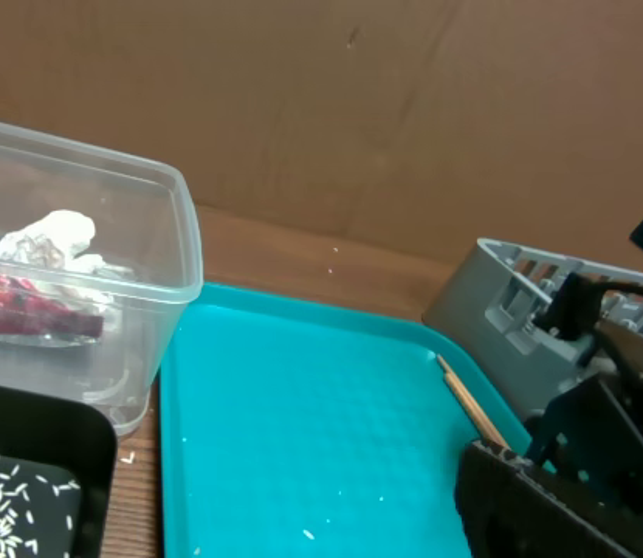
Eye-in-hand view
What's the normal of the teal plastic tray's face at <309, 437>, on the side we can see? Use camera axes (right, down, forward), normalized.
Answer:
(0.38, -0.82, -0.43)
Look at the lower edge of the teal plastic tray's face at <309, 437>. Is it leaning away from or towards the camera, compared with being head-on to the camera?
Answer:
Towards the camera
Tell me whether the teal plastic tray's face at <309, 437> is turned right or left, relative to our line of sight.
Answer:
Right
